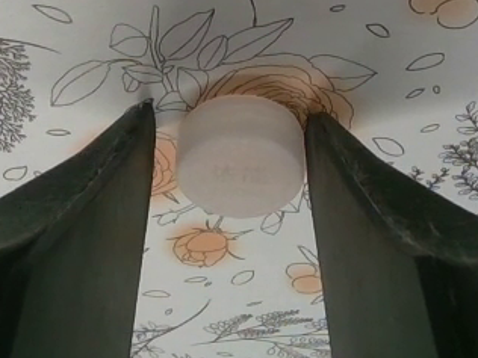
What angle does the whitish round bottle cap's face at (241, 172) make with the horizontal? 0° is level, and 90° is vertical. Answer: 8°
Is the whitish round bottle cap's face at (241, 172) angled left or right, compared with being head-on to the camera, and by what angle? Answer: left by 1°
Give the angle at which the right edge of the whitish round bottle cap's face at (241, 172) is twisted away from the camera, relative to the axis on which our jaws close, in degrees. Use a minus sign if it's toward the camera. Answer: -1
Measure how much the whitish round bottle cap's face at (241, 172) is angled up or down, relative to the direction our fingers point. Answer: up by 21°
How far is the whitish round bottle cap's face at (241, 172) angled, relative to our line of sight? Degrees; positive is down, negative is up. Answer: 40
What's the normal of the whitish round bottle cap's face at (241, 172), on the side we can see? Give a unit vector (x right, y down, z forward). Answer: [-0.01, 0.65, -0.76]
